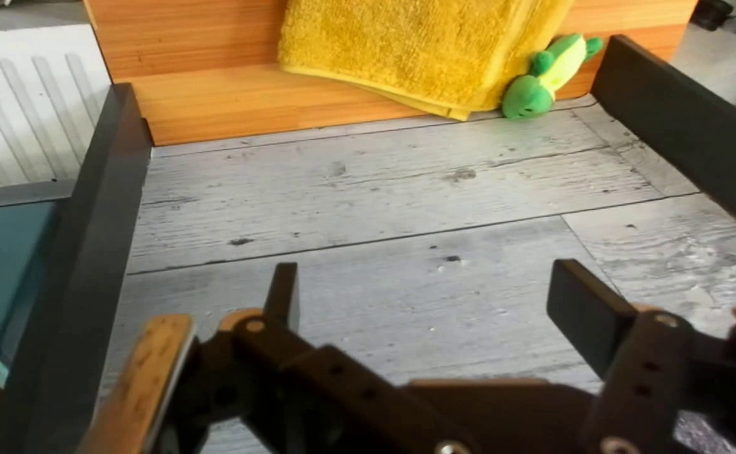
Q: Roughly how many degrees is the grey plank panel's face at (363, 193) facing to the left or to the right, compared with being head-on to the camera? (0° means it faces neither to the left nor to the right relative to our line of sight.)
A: 1 degree right
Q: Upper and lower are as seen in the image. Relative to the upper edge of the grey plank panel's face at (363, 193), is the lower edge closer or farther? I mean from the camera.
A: closer
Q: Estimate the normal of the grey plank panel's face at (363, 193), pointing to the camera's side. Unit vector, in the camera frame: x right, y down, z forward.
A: (0.02, -0.72, -0.69)
